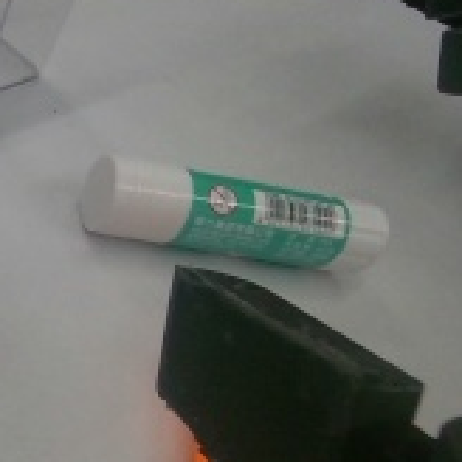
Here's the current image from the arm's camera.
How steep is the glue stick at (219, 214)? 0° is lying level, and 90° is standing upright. 0 degrees
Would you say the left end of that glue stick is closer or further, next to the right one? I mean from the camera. Closer
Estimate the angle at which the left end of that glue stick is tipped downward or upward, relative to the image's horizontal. Up by 10 degrees
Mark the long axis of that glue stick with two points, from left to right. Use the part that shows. (82, 189) and (385, 244)
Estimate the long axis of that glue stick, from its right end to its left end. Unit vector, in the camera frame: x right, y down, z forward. (-0.81, -0.18, -0.56)
